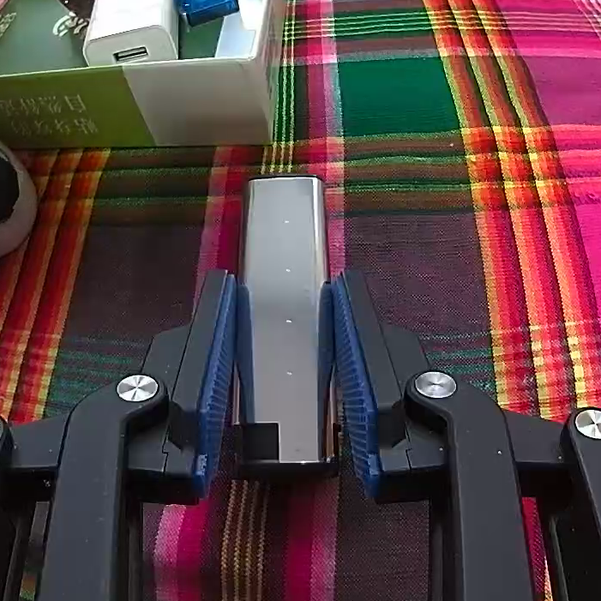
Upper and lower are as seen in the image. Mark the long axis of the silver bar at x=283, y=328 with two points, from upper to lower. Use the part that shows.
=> x=283, y=177 and x=283, y=477
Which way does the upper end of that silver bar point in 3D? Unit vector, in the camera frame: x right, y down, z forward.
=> [-0.02, -0.88, 0.47]
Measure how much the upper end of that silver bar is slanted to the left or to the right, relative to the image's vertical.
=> 0°
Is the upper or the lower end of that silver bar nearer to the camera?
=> the lower end
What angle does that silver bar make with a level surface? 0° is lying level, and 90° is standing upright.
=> 5°
